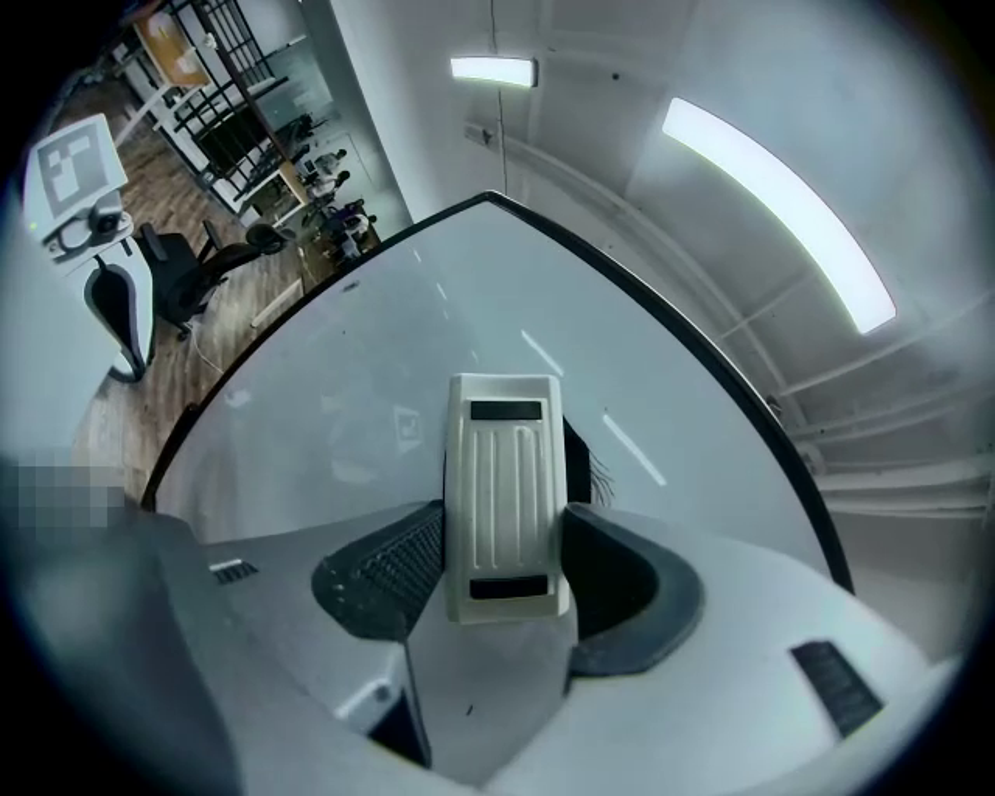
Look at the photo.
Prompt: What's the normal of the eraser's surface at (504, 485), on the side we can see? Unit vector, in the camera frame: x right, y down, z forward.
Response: x=0.07, y=-0.23, z=-0.97

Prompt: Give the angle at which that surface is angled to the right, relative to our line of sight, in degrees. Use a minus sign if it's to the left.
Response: 5

